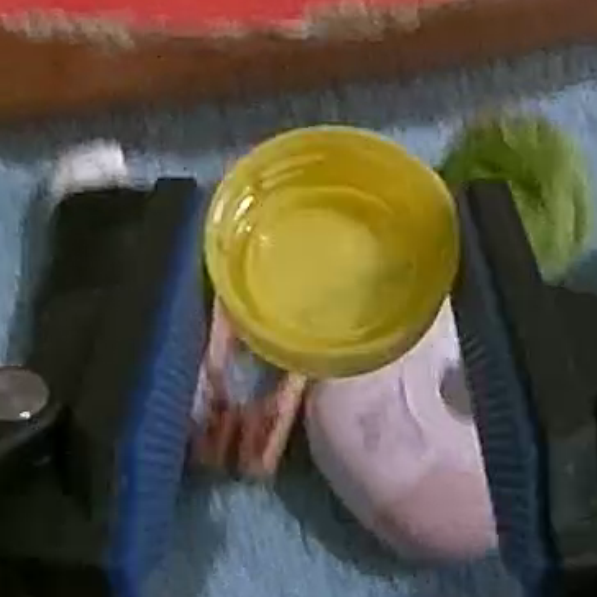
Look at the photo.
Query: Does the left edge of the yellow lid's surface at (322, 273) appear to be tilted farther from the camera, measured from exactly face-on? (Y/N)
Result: N
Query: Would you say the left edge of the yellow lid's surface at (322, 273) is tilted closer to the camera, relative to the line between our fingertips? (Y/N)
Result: Y
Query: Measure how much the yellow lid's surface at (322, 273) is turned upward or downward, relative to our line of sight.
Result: Up by 18°.
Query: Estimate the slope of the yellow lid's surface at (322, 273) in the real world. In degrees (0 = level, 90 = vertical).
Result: 12°.
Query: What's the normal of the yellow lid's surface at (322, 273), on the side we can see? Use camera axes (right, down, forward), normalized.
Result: [0.12, -0.27, -0.95]
